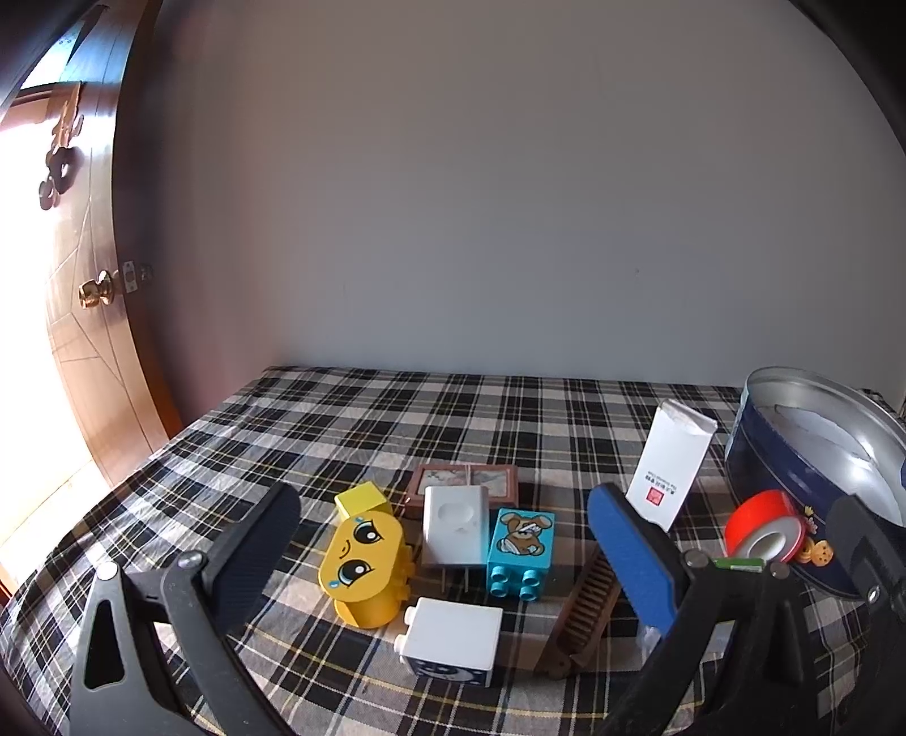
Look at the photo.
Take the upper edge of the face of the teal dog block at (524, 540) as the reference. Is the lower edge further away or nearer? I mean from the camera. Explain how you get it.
Normal (right, down, forward): x=-0.07, y=-0.91, z=-0.41
Result: Nearer.
